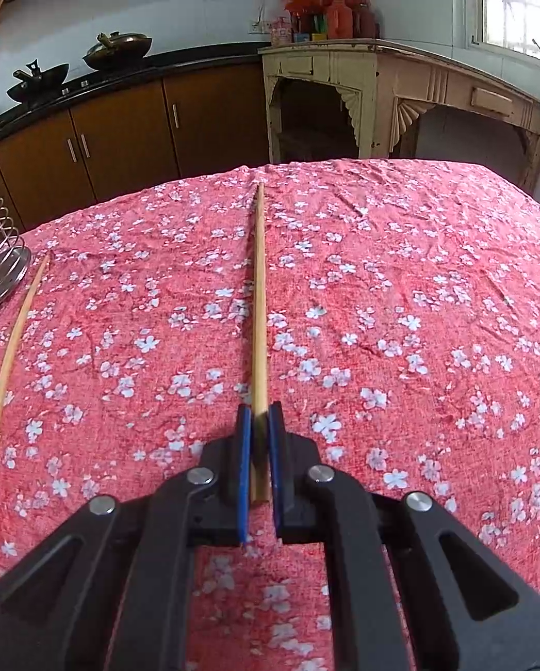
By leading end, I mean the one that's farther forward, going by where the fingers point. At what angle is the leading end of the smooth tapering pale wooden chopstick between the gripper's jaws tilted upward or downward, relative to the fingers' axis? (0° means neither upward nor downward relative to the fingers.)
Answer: Upward by 34 degrees
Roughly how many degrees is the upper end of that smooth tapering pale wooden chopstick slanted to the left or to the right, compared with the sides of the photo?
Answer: 0 degrees
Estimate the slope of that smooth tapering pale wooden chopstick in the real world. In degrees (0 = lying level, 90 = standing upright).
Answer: 1 degree
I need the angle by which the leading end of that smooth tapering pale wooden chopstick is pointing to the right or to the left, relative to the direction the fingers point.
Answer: 0 degrees
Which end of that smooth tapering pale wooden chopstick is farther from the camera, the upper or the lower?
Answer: The upper end
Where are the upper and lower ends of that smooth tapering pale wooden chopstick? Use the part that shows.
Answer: (259,181) and (259,503)
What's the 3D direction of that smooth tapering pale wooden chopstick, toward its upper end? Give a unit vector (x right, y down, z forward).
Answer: (-0.02, -0.75, 0.66)
